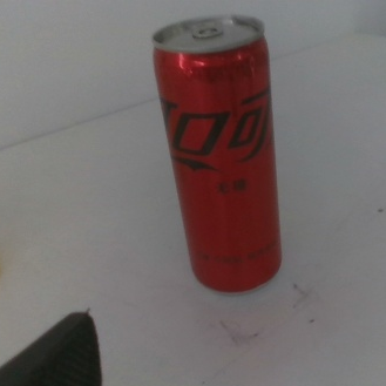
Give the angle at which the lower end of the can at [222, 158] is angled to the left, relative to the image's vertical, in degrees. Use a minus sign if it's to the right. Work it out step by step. Ends: lower [236, 291]; upper [206, 17]
Result: -6
